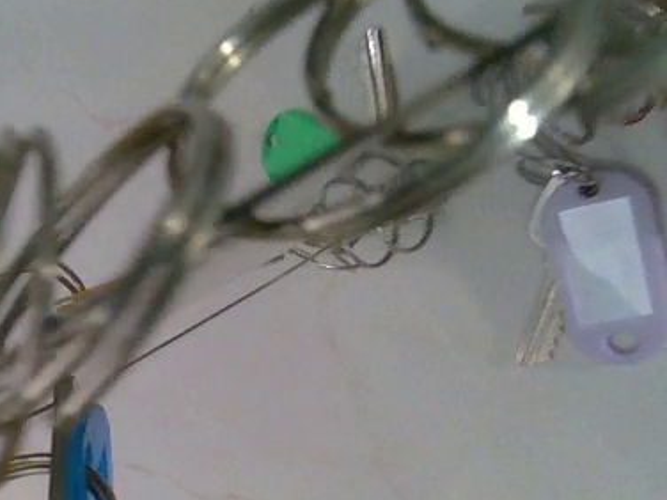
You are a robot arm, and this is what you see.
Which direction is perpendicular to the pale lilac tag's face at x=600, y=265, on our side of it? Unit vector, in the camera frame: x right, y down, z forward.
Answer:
x=-0.50, y=0.27, z=-0.82
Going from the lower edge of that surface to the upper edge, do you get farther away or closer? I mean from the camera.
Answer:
Closer.
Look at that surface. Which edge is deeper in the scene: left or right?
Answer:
The left edge.
